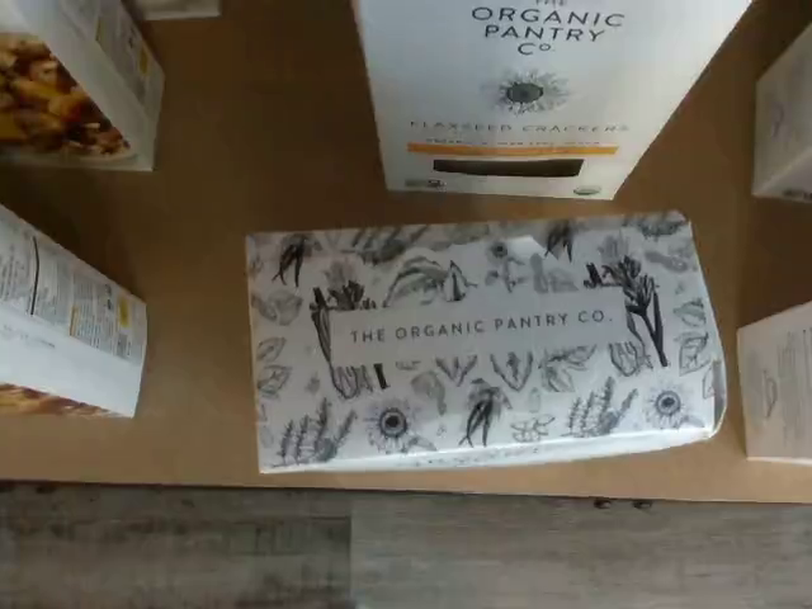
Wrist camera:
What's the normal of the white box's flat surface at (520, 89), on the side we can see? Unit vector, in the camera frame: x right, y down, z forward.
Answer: x=-0.03, y=0.98, z=-0.21
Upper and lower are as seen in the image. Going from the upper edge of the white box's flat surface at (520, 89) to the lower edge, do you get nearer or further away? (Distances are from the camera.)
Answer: further away
